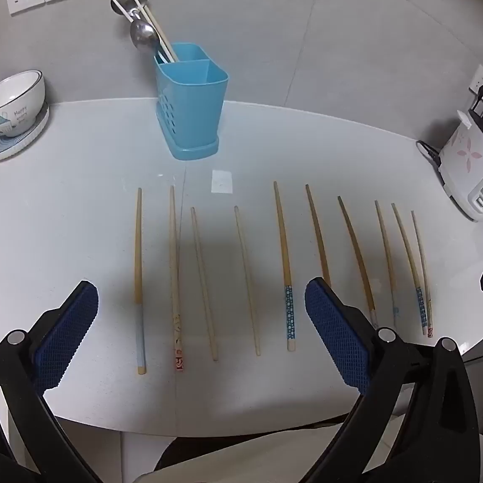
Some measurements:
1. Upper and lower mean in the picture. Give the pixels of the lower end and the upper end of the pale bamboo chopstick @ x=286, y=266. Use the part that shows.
x=291, y=351 and x=274, y=181
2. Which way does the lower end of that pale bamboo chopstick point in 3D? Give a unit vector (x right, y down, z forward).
(0.03, 0.89, -0.45)
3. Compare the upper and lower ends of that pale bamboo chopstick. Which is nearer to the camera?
the lower end
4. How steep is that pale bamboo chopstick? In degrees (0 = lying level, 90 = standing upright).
0 deg
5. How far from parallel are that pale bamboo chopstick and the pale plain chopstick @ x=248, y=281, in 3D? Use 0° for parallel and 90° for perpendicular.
7 deg
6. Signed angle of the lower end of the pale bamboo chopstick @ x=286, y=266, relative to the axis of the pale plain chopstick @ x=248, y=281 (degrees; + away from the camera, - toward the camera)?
-3
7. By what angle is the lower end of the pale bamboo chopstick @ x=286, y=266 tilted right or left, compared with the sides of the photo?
right by 6 deg
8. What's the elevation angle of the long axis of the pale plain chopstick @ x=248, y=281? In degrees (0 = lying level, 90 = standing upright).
0 deg
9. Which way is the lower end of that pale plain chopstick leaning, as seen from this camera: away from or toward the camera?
toward the camera
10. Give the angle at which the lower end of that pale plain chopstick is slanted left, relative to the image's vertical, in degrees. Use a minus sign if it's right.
-9
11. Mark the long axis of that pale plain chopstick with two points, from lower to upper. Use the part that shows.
x=258, y=355 and x=236, y=206
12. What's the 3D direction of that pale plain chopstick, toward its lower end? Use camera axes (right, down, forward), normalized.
(0.15, 0.89, -0.43)
